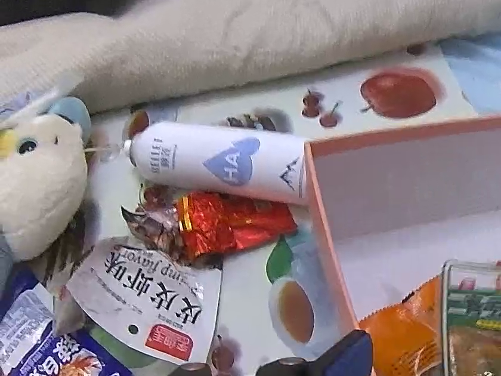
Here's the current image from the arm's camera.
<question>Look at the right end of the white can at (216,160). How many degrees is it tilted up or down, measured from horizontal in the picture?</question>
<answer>down by 8 degrees</answer>
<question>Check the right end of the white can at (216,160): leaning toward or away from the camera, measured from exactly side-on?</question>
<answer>toward</answer>
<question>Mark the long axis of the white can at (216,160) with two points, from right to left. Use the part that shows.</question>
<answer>(312,173) and (122,147)</answer>
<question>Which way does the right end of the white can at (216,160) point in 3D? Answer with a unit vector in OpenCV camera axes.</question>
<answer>[0.93, 0.15, -0.33]</answer>
